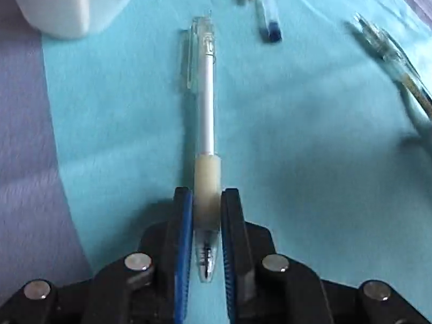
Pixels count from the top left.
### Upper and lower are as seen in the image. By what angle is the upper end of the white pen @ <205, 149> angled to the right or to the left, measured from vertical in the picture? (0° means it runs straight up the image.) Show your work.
Ends: upper <204, 16>; lower <208, 281>
Result: To the left by 1°.

